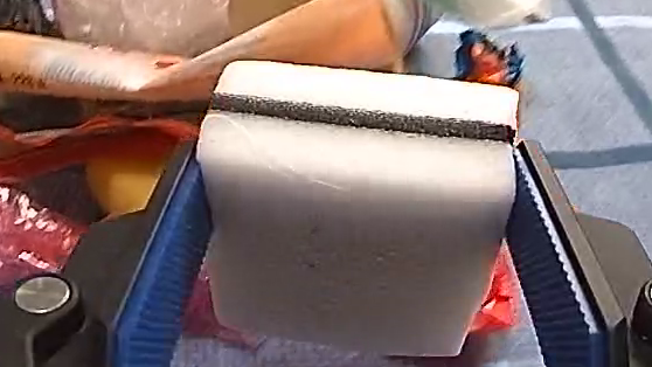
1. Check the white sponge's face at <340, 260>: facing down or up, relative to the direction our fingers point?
Down.
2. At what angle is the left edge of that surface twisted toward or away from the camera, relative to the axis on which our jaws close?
8° away from the camera.
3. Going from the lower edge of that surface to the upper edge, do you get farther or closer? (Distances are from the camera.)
Closer.
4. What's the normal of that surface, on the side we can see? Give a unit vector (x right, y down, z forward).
(-0.17, 0.73, -0.66)
